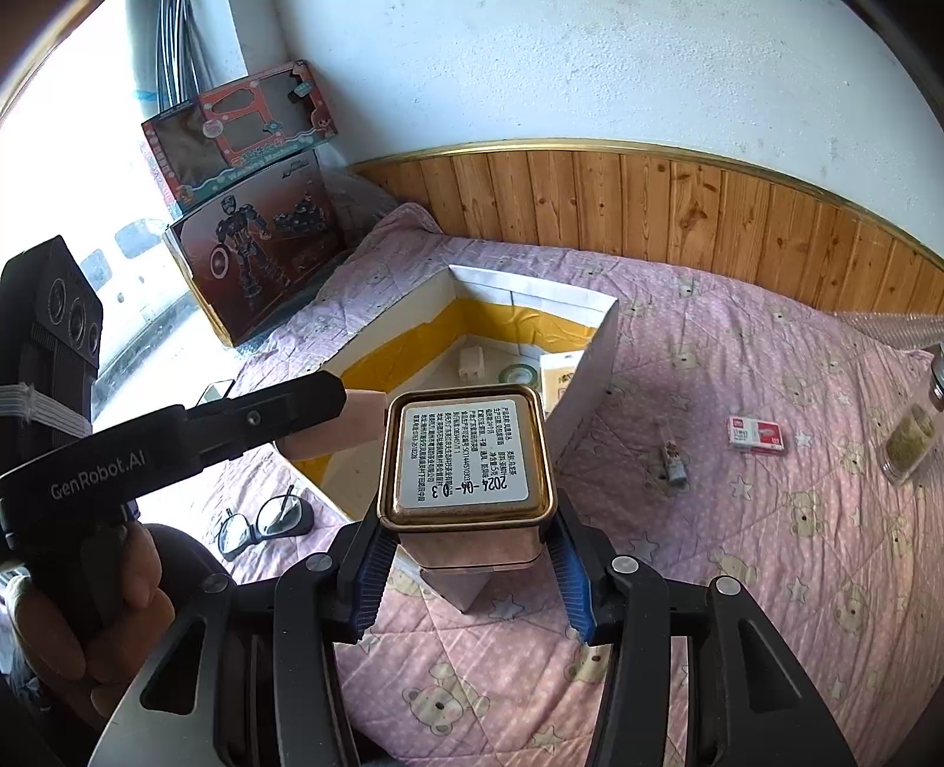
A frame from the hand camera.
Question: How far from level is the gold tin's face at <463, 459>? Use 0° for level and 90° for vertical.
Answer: 8 degrees

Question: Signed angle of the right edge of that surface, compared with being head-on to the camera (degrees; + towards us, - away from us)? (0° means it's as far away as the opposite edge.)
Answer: 8

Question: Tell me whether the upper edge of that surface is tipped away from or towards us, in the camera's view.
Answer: Away

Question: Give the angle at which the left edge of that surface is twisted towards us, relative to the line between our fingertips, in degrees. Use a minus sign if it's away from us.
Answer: -6

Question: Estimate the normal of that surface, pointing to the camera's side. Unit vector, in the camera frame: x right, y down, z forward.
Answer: x=-0.10, y=-0.64, z=-0.76

